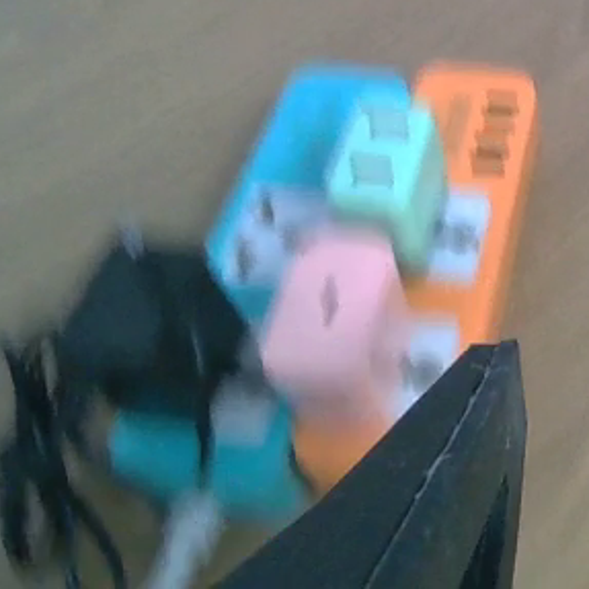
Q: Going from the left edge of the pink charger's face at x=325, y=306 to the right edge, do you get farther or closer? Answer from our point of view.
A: closer
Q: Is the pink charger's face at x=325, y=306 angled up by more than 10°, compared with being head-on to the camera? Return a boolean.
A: true
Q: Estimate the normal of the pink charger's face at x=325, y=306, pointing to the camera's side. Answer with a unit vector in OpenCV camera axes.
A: x=-0.17, y=-0.41, z=-0.89
